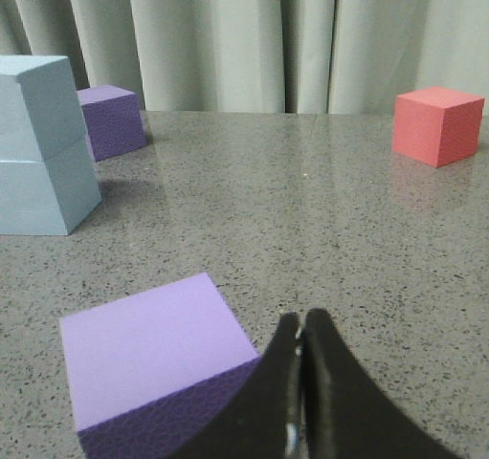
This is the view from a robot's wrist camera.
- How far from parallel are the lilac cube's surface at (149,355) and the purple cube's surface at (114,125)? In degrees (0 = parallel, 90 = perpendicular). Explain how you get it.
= Normal (right, down, forward): [-0.07, -0.86, -0.50]
Other normal: [0.66, 0.31, -0.69]
Result: 88°
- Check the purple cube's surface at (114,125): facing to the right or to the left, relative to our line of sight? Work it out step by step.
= Normal (right, down, forward): [0.66, 0.31, -0.69]
Result: to the right
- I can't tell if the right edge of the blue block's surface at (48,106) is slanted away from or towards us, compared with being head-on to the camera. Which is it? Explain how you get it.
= Normal (right, down, forward): [0.97, 0.07, -0.22]
Result: away from us
